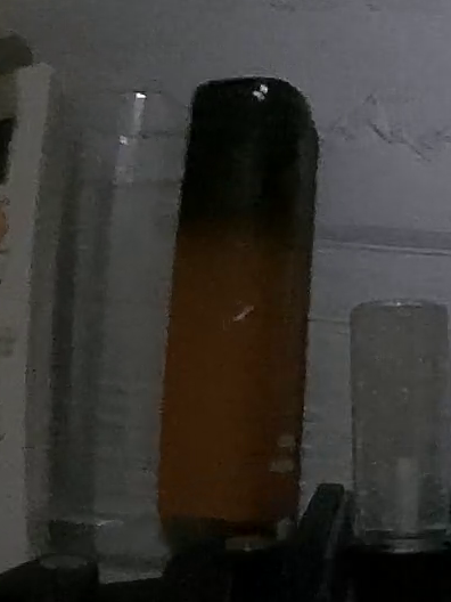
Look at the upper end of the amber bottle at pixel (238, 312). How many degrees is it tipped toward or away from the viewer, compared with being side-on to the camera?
Away by 7°
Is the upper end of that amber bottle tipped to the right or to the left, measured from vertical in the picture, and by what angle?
Right by 4°
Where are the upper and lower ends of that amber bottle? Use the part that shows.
(260, 77) and (225, 547)
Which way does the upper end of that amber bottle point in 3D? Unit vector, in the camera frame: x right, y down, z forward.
(0.08, -0.99, 0.13)
